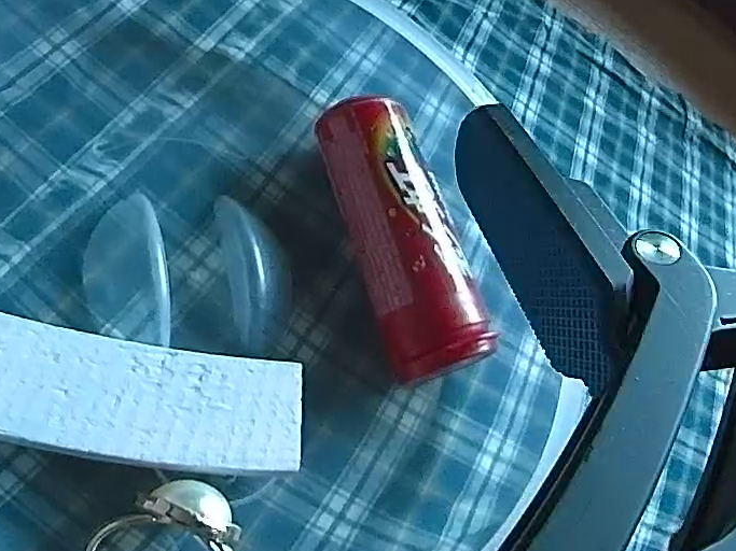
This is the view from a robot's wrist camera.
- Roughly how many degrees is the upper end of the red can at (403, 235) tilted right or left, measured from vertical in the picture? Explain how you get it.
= Ends: upper (352, 96); lower (450, 372)
Result: 19° left
